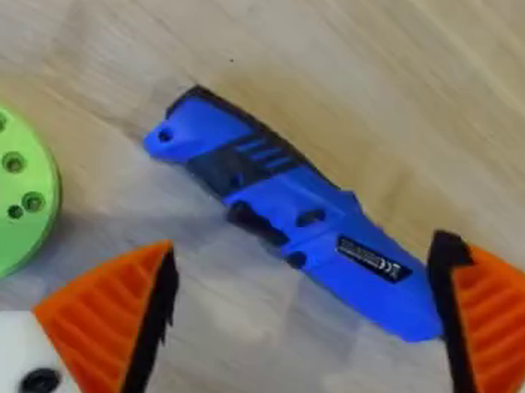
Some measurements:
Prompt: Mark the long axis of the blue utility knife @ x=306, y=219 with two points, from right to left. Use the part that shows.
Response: x=440, y=333 and x=171, y=105

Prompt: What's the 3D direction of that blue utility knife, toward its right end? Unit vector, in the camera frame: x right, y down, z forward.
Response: x=0.76, y=0.64, z=0.12

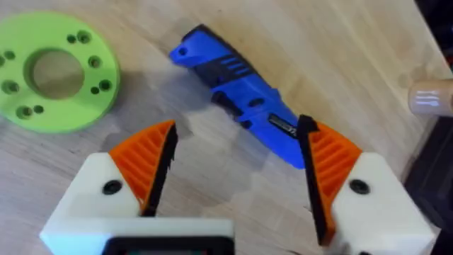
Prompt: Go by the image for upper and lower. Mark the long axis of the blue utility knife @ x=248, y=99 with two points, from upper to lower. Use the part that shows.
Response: x=188, y=33 and x=307, y=164

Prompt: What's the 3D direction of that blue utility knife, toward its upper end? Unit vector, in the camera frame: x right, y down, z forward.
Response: x=-0.67, y=-0.68, z=-0.31

